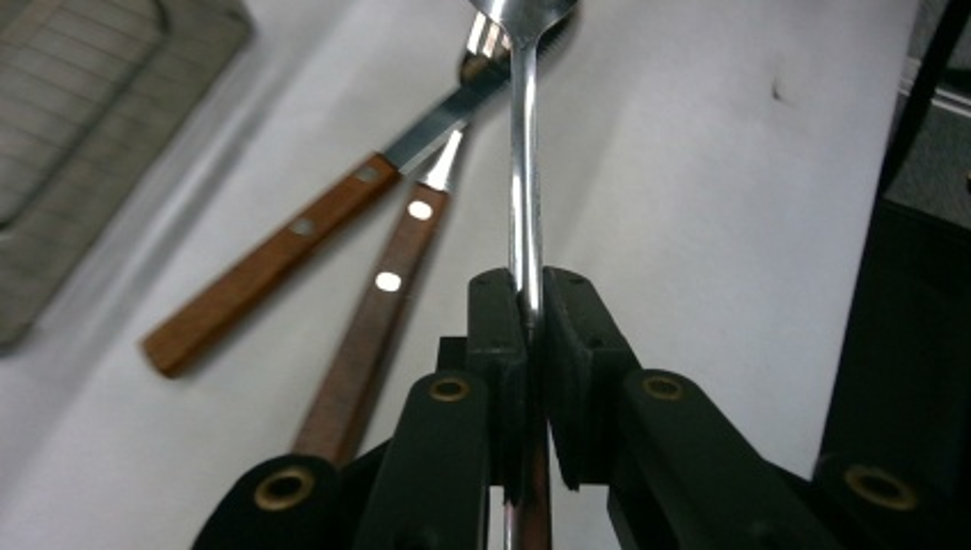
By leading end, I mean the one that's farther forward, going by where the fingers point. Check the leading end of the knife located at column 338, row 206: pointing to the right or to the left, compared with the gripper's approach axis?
to the right
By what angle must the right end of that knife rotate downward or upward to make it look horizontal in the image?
turn it 40 degrees downward
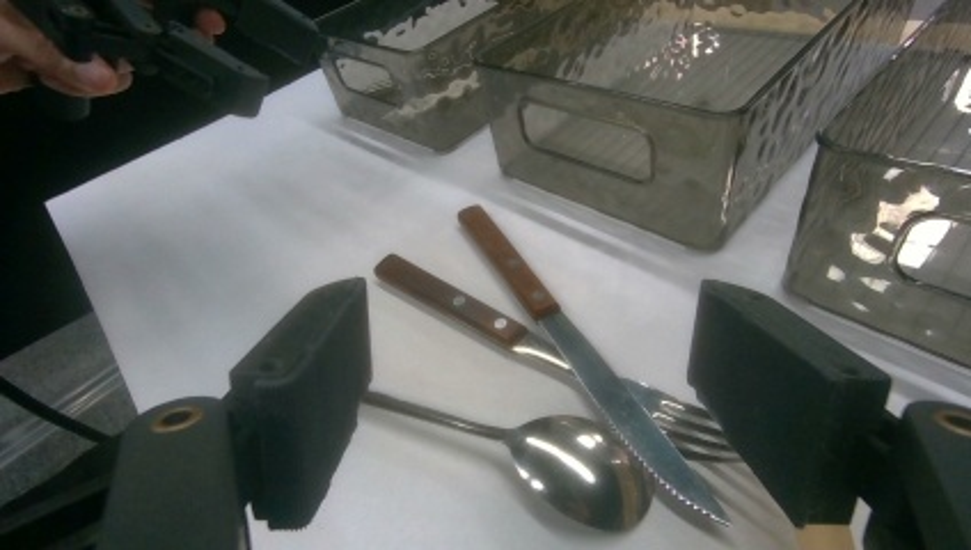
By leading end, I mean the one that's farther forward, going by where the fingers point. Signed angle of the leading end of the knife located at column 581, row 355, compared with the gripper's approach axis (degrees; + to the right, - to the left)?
-27
